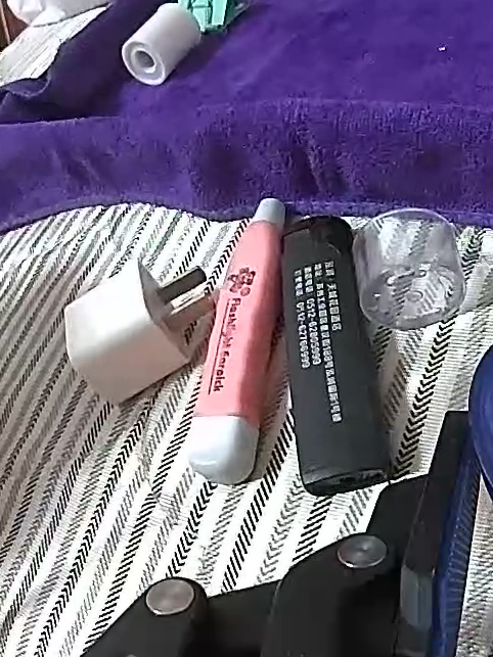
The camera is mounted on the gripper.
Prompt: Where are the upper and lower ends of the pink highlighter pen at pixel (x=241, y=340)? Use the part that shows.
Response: (x=275, y=199) and (x=217, y=483)

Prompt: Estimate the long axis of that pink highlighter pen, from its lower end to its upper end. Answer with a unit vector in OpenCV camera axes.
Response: (0.19, -0.83, 0.52)

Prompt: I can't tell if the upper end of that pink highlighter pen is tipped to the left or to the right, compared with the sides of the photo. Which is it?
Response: right

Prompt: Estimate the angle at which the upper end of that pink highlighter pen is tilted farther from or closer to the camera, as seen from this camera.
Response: farther by 32°

